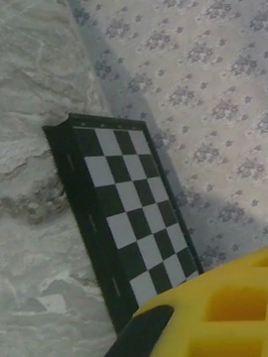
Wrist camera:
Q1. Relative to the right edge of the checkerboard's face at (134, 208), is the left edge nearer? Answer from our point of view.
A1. Yes.

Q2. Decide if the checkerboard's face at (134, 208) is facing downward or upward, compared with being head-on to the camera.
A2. Upward.

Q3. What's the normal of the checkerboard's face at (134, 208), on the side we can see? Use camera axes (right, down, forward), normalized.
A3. [0.78, -0.37, -0.51]

